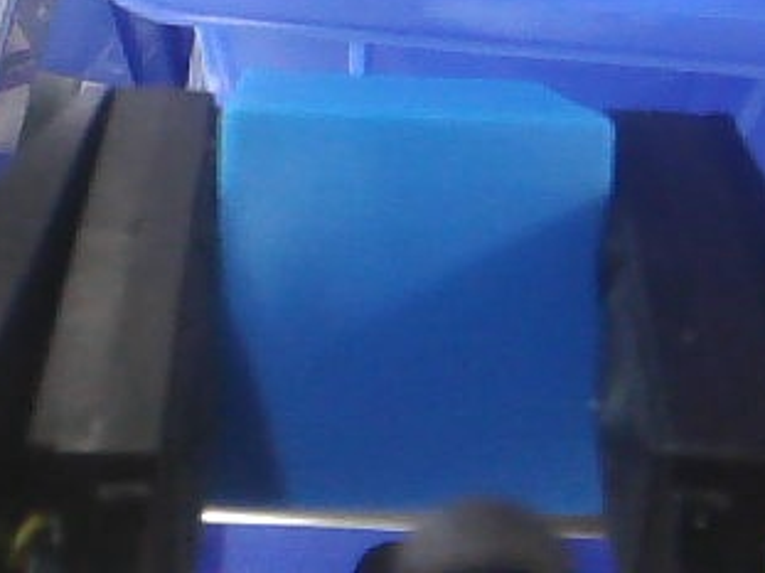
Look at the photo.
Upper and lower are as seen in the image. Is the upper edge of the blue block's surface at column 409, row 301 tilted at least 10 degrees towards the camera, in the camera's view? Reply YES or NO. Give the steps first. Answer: Normal (right, down, forward): (0.01, 0.38, -0.93)
Result: YES
